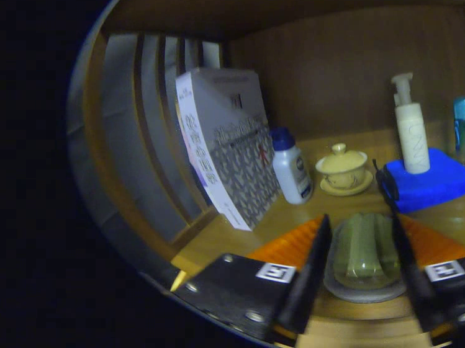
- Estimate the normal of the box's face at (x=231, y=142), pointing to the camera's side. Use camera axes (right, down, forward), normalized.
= (0.73, -0.06, -0.68)
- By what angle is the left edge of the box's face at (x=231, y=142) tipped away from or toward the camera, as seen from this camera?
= 48° toward.
